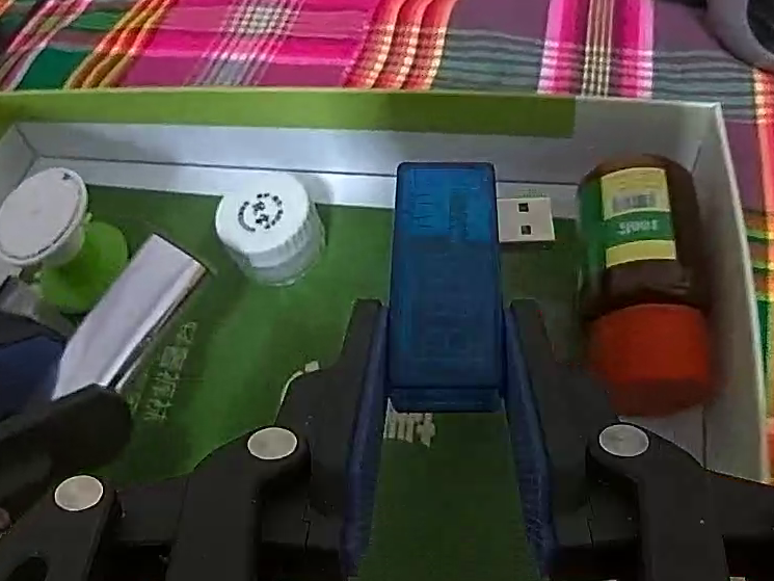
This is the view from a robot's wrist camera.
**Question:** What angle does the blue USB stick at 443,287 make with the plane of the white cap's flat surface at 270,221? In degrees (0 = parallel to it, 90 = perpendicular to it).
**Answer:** 1°.

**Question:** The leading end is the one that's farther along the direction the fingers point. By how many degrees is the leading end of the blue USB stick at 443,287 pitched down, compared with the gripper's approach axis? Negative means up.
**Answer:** -39

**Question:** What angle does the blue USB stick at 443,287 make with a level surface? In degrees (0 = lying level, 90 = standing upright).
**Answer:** 5°.

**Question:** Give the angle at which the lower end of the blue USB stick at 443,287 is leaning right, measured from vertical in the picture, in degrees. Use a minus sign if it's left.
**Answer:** 2

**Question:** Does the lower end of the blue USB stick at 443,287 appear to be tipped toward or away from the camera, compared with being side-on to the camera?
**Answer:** Toward the camera.

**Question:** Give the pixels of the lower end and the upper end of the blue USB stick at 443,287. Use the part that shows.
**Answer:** 449,412 and 438,162

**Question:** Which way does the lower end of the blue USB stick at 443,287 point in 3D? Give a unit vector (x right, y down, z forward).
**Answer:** (-0.01, 0.91, -0.41)

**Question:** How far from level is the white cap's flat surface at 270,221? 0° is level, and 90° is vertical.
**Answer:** 4°.

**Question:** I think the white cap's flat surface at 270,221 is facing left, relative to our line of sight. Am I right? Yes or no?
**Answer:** Yes.

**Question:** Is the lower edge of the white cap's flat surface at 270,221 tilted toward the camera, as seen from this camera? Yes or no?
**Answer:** Yes.

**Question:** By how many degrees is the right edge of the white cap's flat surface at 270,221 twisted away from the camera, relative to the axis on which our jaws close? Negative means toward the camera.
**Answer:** -6

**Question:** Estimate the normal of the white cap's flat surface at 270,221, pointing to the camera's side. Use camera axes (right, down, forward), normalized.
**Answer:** (-0.17, -0.42, -0.89)

